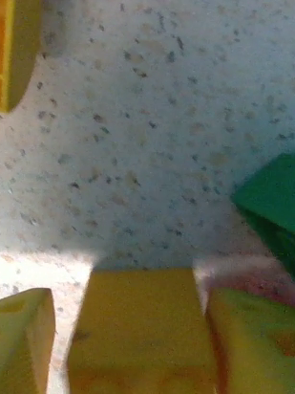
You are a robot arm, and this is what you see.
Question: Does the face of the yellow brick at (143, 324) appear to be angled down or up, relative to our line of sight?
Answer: Up.

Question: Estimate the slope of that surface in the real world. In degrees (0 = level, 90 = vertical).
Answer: 85°.

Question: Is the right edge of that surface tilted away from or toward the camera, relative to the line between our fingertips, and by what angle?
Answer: 2° toward the camera.

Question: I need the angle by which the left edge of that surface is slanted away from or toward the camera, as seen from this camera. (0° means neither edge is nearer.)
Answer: 4° away from the camera.

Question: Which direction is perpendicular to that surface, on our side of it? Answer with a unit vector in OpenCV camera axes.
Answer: [-0.04, -0.97, -0.24]

